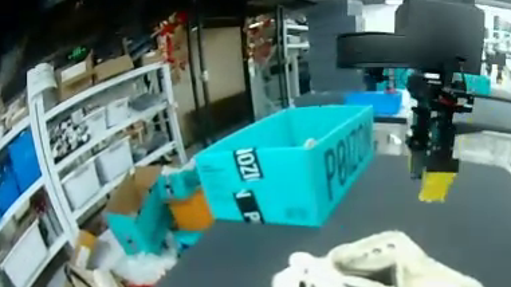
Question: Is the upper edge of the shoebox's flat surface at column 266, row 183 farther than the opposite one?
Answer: No.

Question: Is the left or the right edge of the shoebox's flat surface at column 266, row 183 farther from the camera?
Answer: The left edge.

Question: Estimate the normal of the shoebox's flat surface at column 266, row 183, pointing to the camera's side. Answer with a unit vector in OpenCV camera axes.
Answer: (-0.56, 0.31, -0.77)

